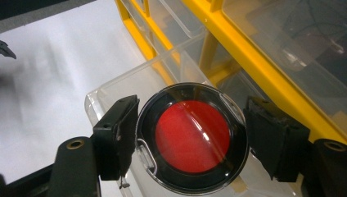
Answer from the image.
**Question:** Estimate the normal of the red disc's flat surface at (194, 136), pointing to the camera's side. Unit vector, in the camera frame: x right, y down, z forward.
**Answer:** [-0.02, -0.48, -0.88]

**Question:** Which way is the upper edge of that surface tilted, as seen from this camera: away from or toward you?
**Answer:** Away

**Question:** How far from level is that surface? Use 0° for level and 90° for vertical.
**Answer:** 5°

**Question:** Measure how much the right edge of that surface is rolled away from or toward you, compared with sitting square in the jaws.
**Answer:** Toward by 2°

